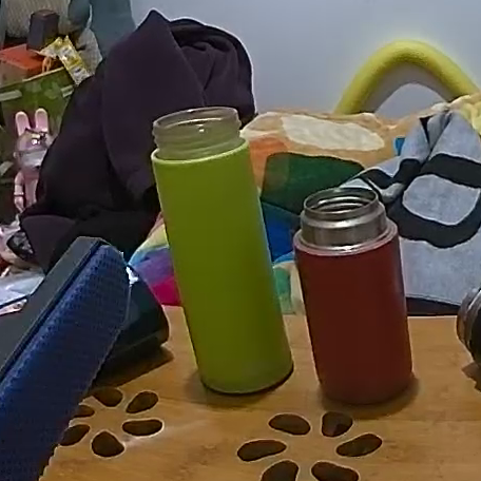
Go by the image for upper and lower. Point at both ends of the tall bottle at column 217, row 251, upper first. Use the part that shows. column 189, row 109 and column 253, row 391
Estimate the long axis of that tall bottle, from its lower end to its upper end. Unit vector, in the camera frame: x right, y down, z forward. [-0.18, -0.92, -0.35]
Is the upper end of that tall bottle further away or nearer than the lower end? Nearer.
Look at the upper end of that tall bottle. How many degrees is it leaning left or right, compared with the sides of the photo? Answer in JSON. {"direction": "left", "degrees": 13}
